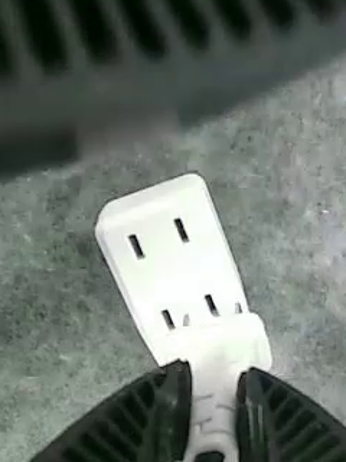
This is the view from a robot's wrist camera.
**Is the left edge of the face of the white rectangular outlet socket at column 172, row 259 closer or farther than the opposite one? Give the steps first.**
Normal (right, down, forward): x=-0.36, y=-0.06, z=-0.93
Result: Farther.

